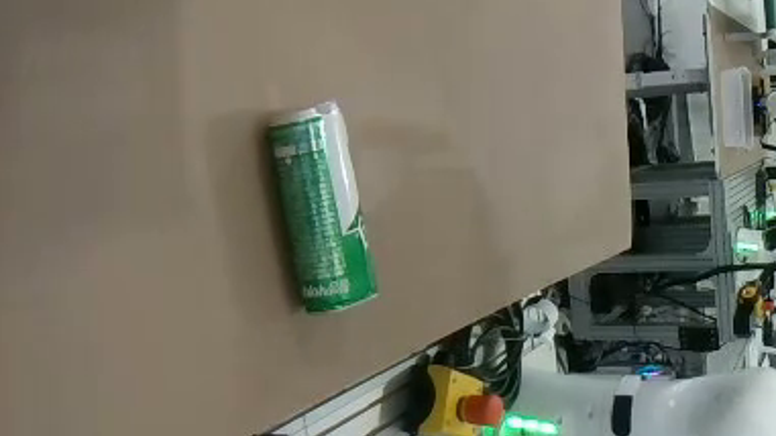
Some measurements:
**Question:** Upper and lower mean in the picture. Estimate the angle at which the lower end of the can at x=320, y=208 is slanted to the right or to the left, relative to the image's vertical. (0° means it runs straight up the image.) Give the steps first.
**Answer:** Ends: lower x=343, y=309; upper x=302, y=107
Result: 11 degrees to the right

